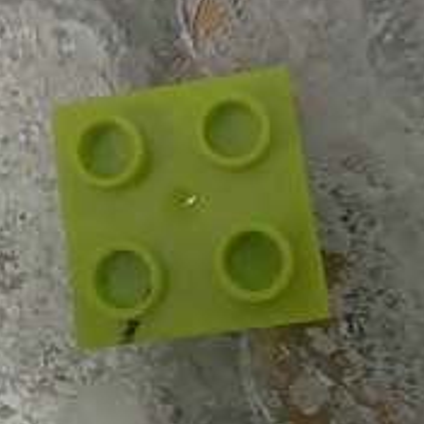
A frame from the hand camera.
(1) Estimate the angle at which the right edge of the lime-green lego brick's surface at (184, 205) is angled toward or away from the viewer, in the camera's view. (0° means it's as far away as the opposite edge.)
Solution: 6 deg toward the viewer
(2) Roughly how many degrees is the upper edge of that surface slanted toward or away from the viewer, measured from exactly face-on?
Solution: 2 deg away from the viewer
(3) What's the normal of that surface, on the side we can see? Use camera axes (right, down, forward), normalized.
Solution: [-0.08, -0.04, -1.00]
